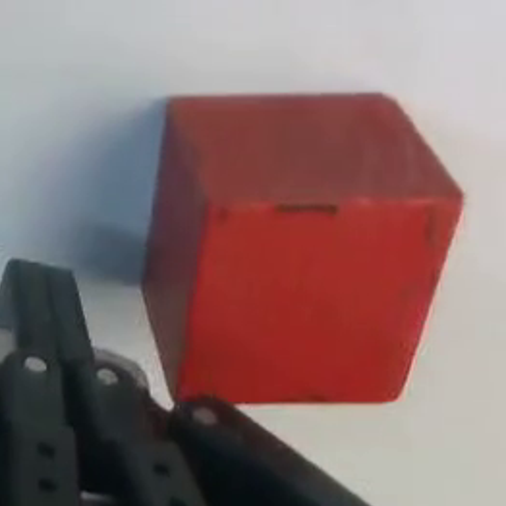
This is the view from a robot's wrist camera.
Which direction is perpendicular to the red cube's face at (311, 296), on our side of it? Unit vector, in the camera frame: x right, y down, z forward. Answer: (0.18, 0.49, -0.85)
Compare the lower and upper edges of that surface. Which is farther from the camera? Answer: lower
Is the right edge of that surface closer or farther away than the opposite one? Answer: farther away
